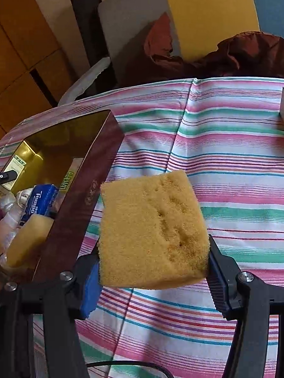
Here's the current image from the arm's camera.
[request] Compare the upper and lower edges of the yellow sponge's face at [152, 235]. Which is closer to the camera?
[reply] Lower.
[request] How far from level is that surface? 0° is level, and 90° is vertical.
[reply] 14 degrees.
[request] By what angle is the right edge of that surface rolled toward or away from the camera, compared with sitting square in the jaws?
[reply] Toward by 3 degrees.
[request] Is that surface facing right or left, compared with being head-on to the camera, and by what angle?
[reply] Left by 4 degrees.
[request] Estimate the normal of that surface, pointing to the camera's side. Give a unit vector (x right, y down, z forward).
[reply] (-0.10, -0.60, -0.79)
